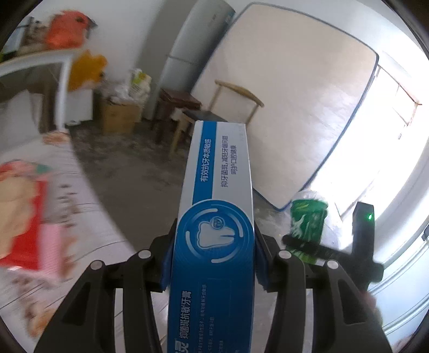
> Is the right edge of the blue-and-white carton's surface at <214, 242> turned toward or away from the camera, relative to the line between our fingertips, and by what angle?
0 deg
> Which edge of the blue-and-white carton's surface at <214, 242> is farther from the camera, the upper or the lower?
upper
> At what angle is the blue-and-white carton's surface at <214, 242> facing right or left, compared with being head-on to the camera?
2 deg right
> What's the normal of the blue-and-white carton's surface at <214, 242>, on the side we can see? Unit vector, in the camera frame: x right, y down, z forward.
x=0.03, y=-0.58, z=-0.82
